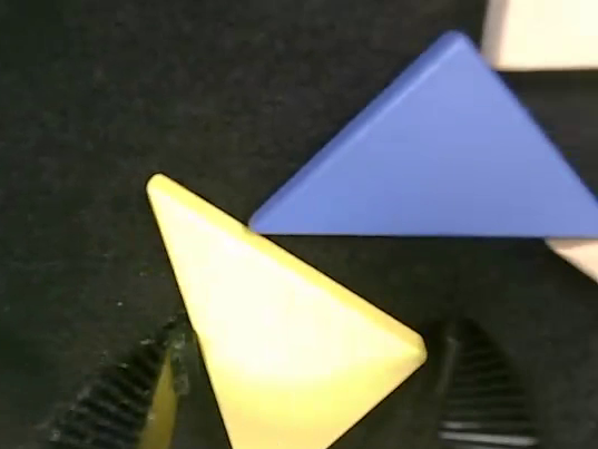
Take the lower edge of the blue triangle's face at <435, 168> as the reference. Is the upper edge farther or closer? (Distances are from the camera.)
closer
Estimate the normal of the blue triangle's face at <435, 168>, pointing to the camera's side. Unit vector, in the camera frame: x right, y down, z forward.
(0.00, 0.43, -0.90)
